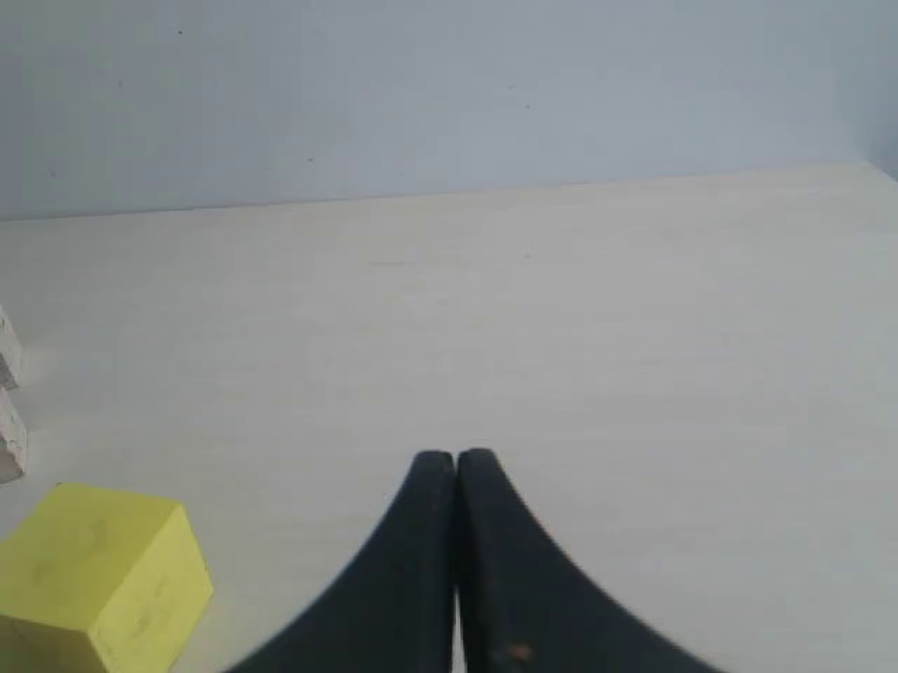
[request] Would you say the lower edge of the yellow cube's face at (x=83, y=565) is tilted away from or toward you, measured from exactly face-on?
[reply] toward
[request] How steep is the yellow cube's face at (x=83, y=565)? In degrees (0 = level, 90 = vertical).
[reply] 1°
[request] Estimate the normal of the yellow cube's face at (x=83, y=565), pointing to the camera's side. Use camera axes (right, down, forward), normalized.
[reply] x=-0.05, y=-0.82, z=-0.57
